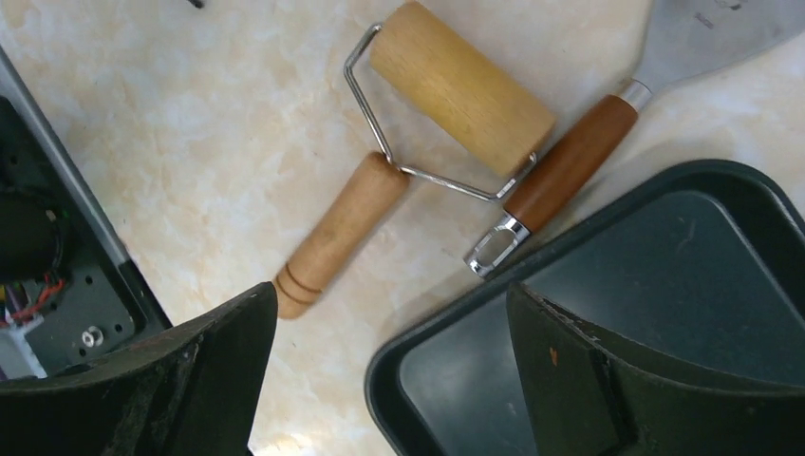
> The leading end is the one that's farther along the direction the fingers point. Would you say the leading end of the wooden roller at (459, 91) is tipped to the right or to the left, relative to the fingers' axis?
left
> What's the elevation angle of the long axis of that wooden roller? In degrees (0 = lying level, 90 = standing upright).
1°
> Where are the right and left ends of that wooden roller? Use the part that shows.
(531, 156) and (383, 23)
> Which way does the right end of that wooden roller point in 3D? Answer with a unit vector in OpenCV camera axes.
[0.73, 0.68, -0.04]
